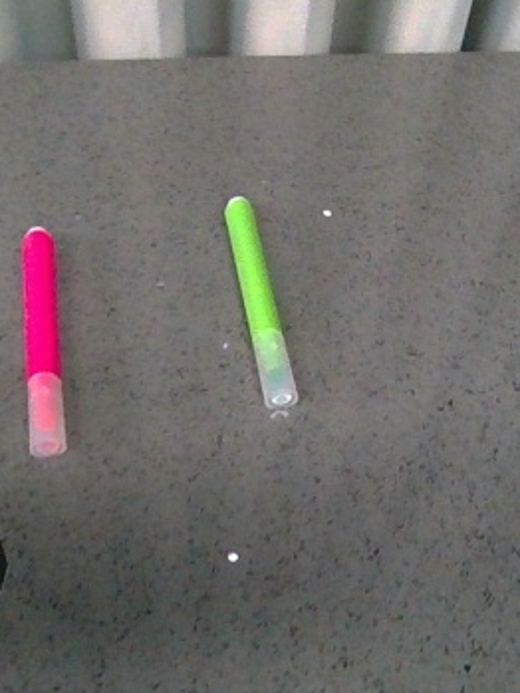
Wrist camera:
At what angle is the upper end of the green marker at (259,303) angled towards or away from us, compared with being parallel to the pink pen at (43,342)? 1 deg away from us.
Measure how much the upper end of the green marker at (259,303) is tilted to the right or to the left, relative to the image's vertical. 13 deg to the left.
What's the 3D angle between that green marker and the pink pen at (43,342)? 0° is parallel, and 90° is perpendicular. 2 deg.
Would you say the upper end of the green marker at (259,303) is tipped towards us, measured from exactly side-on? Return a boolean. False
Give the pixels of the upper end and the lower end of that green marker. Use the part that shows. (235,197) and (283,408)
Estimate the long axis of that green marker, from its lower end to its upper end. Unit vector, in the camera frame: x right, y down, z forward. (-0.17, -0.77, 0.62)
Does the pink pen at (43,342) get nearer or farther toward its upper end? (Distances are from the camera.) Farther.
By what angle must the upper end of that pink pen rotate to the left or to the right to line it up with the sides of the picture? Turn it 3 deg to the right.
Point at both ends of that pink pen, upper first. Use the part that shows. (37,227) and (48,457)
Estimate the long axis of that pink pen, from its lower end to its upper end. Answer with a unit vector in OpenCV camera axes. (-0.20, -0.77, 0.60)
